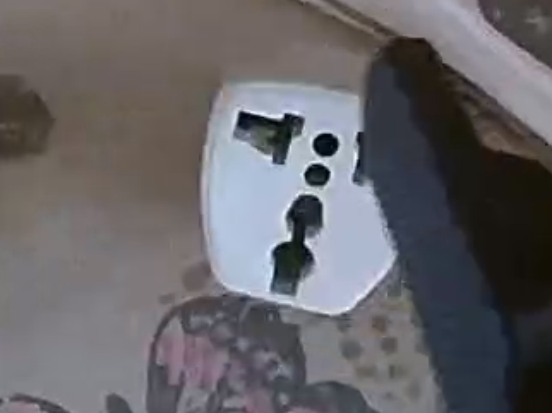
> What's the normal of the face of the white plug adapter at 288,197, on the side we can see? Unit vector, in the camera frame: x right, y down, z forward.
(-0.18, 0.32, -0.93)
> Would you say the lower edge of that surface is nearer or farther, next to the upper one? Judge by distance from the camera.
farther
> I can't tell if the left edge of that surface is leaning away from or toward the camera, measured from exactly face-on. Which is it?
away
